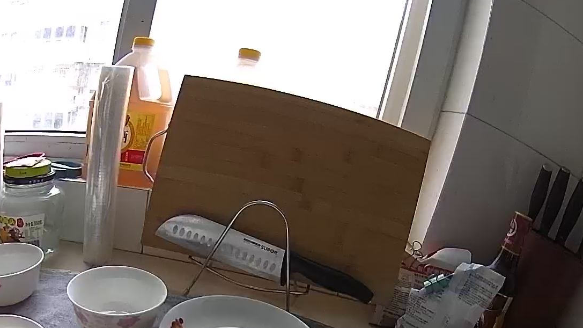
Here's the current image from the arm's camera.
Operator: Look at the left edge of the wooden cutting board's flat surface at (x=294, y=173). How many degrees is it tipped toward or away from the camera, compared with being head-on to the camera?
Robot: 5 degrees toward.
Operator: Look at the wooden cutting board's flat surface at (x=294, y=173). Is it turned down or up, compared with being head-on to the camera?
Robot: Up.
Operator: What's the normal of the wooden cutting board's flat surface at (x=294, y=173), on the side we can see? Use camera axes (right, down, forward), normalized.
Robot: x=0.07, y=-0.19, z=-0.98
